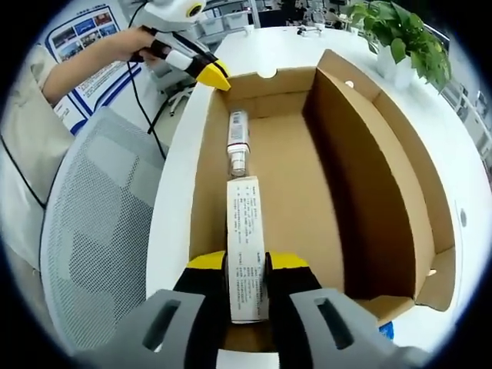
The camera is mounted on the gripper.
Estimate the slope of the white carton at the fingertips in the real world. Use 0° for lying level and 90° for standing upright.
1°
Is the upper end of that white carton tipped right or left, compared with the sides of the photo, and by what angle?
Left by 3°
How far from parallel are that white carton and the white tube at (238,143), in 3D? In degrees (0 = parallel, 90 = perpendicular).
7°
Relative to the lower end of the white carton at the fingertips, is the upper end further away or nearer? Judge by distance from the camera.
Further away
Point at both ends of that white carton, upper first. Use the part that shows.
(242,177) and (249,322)
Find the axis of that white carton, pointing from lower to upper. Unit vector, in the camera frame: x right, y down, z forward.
(-0.04, -0.86, 0.50)
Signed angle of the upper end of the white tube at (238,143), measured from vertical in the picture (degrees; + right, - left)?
-1
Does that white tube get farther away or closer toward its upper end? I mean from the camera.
Farther away
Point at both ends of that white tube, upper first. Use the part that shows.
(237,110) and (238,176)
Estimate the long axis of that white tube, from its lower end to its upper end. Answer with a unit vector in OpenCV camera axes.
(-0.04, -0.92, 0.40)
